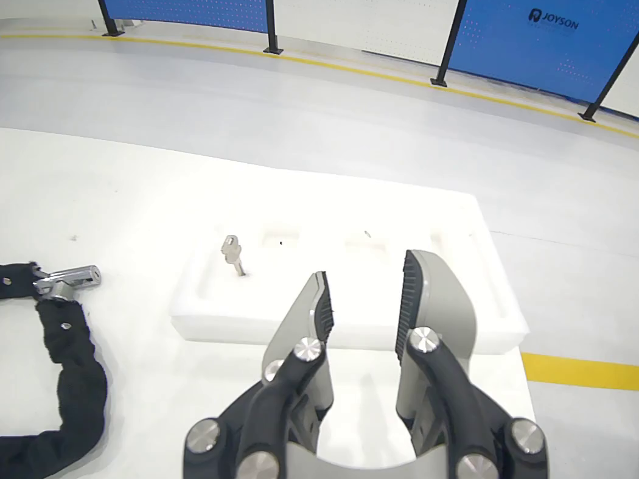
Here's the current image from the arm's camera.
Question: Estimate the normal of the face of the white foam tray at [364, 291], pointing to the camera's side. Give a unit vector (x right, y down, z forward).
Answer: x=-0.02, y=-0.72, z=-0.70

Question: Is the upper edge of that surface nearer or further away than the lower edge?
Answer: further away

